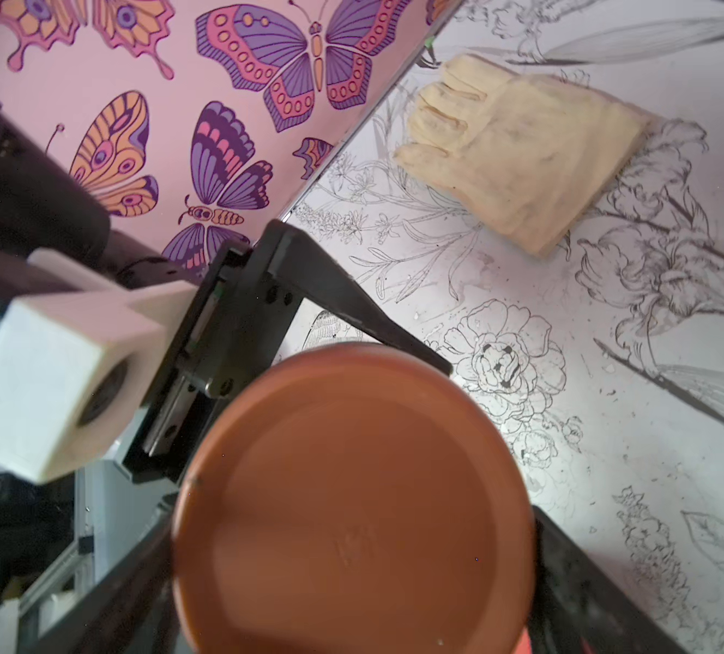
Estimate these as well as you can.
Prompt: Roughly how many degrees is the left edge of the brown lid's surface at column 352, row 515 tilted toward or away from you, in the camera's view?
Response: toward by 1°

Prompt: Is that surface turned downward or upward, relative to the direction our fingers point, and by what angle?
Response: up by 28°

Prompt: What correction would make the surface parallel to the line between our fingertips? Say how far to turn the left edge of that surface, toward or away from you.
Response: turn it away from me by 1°

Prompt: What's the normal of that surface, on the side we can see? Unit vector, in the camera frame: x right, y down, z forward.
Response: (0.05, -0.01, -1.00)

